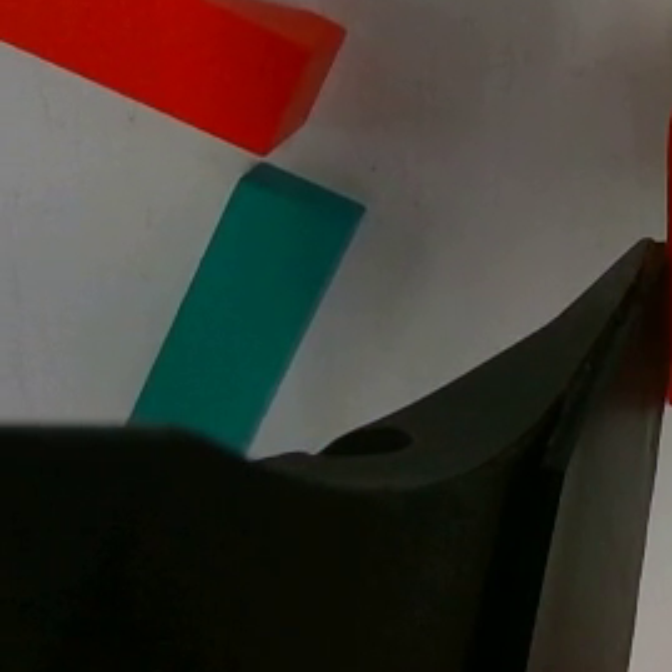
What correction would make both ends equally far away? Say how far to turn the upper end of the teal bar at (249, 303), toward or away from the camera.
Turn it away from the camera by 31°

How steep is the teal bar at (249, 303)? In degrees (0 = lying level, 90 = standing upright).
1°

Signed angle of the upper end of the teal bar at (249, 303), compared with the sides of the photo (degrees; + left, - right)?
-25

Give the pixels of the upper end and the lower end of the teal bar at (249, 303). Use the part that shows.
(307, 180) and (187, 436)

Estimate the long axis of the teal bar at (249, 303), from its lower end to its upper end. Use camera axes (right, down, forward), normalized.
(0.34, -0.79, -0.52)

